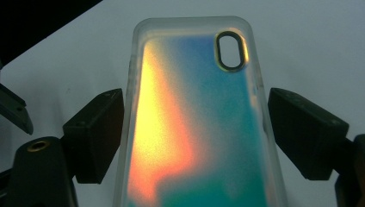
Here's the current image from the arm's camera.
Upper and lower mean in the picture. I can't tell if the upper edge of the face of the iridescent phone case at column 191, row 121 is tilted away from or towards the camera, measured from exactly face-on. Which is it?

Away from the camera

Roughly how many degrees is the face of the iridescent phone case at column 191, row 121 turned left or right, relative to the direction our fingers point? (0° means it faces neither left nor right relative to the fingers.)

Right by 3 degrees

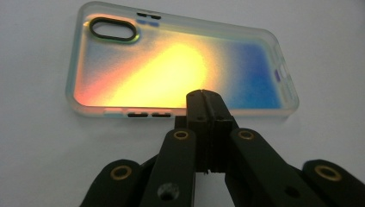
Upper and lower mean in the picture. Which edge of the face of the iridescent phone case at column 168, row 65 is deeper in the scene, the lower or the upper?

The upper edge

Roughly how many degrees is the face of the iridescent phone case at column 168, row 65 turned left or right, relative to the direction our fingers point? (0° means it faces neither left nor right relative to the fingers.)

Right by 19 degrees

